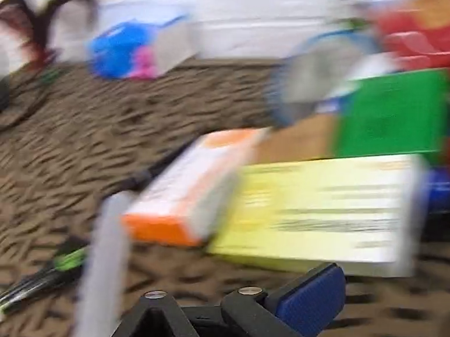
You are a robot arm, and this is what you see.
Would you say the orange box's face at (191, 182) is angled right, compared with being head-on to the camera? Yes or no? no
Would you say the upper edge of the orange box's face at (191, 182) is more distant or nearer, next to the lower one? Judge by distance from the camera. more distant
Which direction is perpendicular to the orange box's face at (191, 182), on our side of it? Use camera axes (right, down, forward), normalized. (-0.37, -0.83, -0.43)
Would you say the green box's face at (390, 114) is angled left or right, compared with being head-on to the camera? left
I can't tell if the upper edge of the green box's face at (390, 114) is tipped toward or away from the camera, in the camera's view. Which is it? away from the camera
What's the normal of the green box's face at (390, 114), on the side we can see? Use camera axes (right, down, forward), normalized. (-0.66, -0.41, -0.63)
